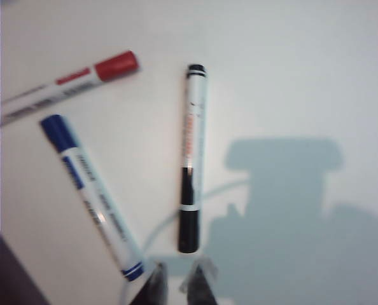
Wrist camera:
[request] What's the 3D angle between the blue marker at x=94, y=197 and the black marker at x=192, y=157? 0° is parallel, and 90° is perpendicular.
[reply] 32 degrees.
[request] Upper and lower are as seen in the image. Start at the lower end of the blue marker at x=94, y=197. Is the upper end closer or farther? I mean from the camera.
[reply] Farther.
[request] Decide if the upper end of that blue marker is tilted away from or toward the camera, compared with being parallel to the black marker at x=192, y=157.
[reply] Away.
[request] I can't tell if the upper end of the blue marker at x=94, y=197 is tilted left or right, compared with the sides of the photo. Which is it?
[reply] Left.
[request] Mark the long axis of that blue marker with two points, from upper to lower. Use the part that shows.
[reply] x=50, y=116 and x=137, y=277
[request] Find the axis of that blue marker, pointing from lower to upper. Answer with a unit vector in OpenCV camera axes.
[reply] (-0.50, -0.86, 0.11)
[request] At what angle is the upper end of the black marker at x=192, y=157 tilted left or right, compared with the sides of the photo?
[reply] 2 degrees right.
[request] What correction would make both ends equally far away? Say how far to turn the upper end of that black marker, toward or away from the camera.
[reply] Turn it 4 degrees toward the camera.
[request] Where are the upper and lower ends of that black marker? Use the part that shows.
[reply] x=196, y=64 and x=188, y=252
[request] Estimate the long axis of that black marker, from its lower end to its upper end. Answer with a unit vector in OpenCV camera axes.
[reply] (0.04, -1.00, 0.08)
